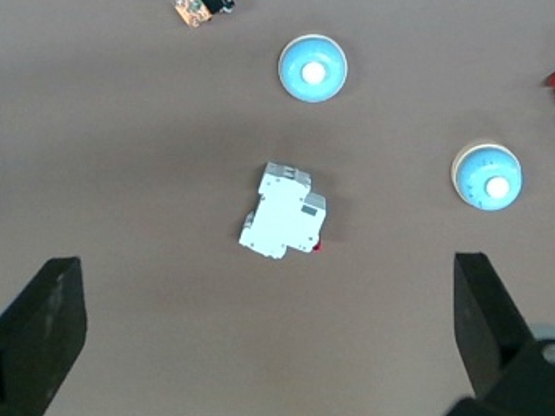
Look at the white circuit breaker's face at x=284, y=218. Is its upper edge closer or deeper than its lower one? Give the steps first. Normal (right, down, forward): (-0.07, 0.33, -0.94)
Result: closer
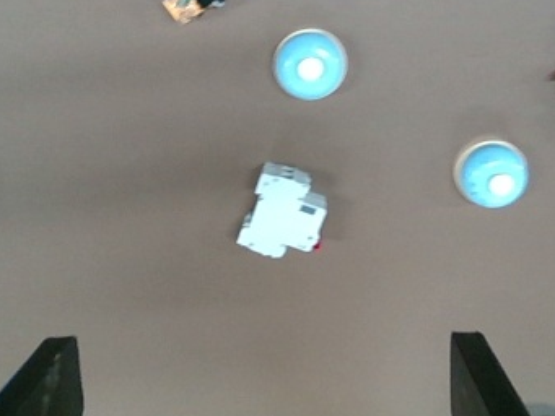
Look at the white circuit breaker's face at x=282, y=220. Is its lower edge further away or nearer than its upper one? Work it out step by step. Normal (right, down, forward): (-0.07, 0.34, -0.94)
Result: further away
